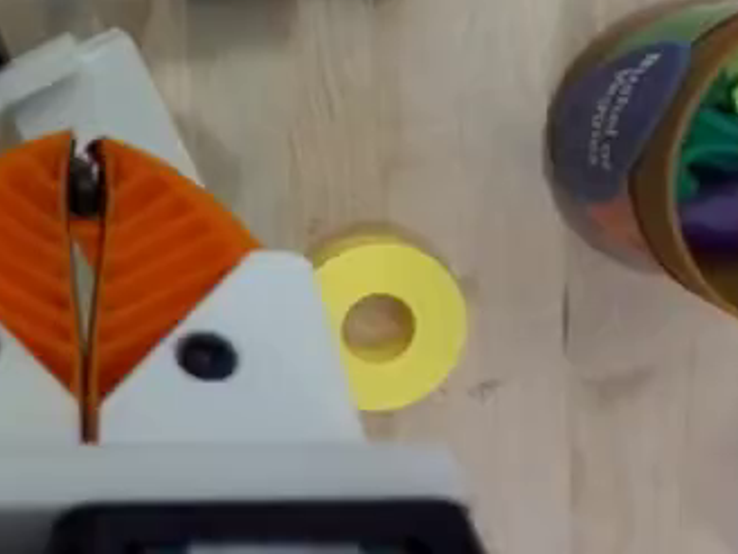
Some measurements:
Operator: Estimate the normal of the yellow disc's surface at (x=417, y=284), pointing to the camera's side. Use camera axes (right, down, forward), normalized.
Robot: (0.33, 0.30, -0.89)
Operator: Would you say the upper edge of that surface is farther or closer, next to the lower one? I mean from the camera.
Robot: closer
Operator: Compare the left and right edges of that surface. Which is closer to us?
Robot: left
